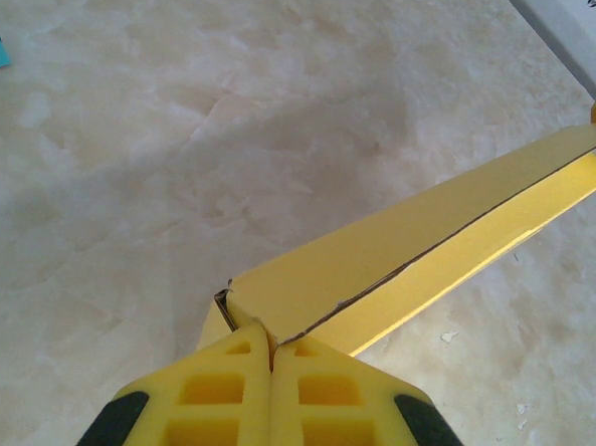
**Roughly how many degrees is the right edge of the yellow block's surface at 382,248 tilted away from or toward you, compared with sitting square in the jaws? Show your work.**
Normal (right, down, forward): (-0.03, -0.88, -0.48)
Line between the fingertips: (1.00, 0.00, 0.07)
Result: toward me by 4 deg

